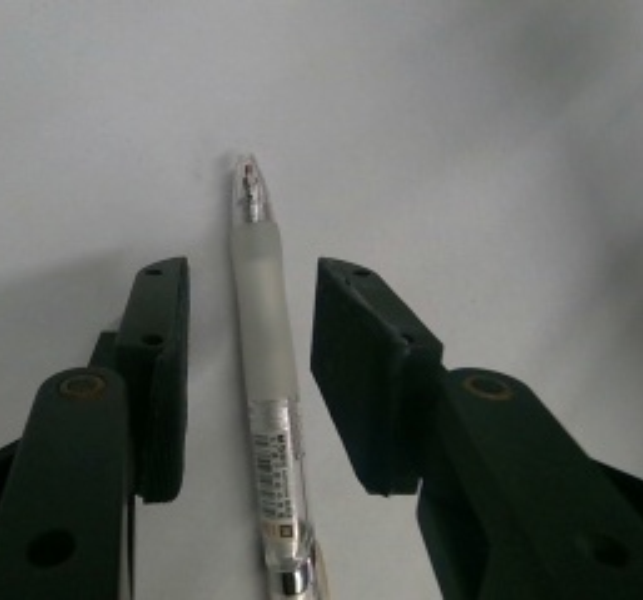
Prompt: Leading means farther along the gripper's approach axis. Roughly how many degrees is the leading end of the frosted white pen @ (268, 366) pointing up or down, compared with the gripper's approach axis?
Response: Up by 70 deg

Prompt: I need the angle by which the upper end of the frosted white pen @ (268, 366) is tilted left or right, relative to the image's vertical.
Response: Left by 6 deg

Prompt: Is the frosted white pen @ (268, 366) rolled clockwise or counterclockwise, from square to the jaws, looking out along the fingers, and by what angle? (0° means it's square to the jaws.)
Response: Counterclockwise by 6 deg

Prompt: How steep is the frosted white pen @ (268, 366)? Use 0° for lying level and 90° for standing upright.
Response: 2 deg

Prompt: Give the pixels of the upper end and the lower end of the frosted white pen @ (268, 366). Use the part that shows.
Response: (246, 156) and (292, 598)

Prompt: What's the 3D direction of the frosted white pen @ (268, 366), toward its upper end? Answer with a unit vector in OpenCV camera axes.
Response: (-0.11, -0.99, 0.02)

